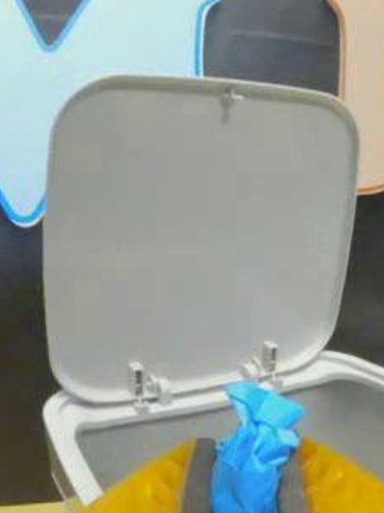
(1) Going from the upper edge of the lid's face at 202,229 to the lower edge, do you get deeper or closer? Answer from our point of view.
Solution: Deeper
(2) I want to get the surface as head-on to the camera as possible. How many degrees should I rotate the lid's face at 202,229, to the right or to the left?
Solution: Turn it 28 degrees left
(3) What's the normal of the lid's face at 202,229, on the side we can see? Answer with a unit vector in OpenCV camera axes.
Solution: (0.44, 0.18, -0.88)
